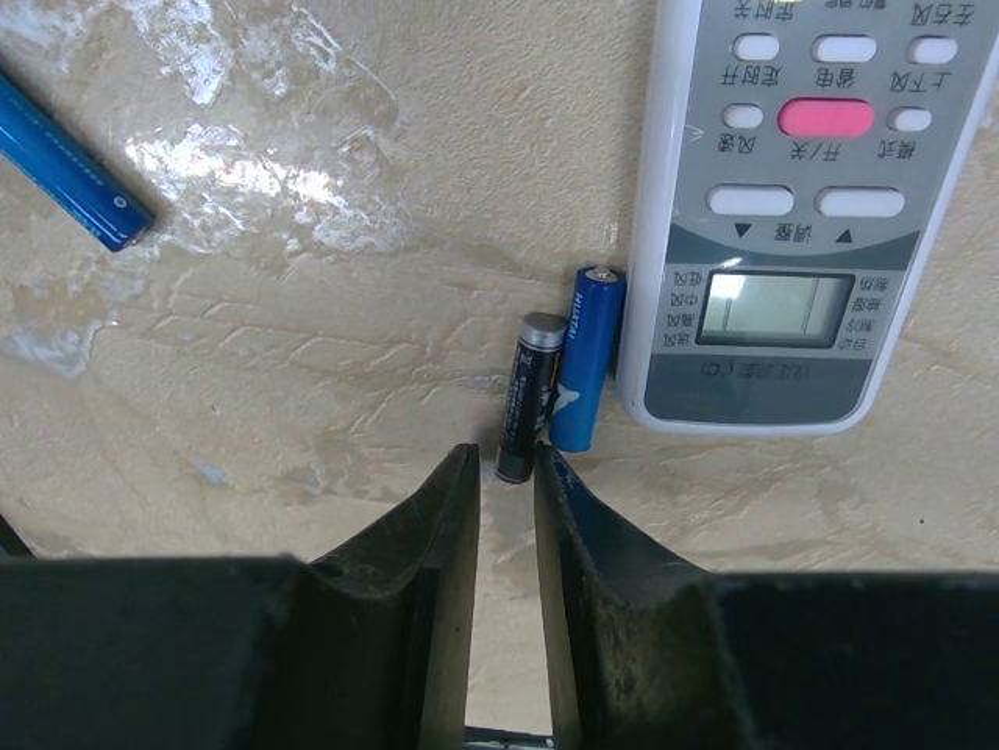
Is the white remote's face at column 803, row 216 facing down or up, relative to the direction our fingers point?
Up
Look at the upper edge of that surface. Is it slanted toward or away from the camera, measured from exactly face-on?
Toward the camera
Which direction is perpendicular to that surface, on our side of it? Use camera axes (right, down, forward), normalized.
[-0.05, 0.53, -0.85]
